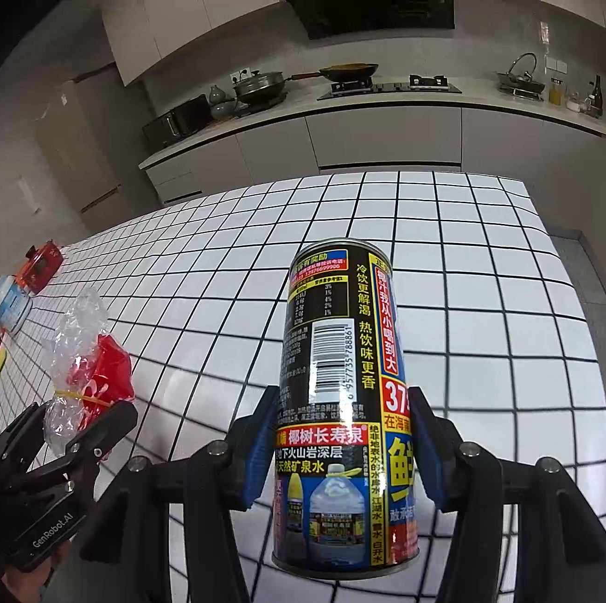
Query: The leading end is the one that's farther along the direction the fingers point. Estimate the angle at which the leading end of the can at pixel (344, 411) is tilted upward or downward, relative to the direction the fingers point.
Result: Up by 44 degrees.
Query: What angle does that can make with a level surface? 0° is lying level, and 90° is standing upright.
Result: 5 degrees.
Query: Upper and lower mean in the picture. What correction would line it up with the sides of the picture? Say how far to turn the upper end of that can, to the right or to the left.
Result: Turn it right by 1 degree.
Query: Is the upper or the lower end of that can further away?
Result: Upper.
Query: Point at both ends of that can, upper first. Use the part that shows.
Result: (341, 238) and (346, 579)
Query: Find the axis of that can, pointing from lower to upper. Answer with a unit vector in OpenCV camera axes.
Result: x=0.06, y=-0.82, z=0.57
